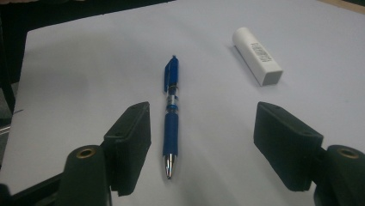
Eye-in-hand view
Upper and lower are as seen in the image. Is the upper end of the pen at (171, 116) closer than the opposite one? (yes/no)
no
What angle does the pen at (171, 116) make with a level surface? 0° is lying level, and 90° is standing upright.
0°
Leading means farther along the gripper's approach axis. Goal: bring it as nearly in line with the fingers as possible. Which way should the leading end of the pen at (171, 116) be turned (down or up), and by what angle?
turn it down by 28°
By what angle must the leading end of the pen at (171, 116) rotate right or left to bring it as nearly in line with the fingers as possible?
turn it right by 2°
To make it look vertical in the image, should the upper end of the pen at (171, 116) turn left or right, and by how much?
0°
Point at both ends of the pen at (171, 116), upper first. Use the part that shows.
(171, 56) and (170, 178)
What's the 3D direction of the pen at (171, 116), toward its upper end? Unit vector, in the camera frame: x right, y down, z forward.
[-0.03, -0.71, 0.70]
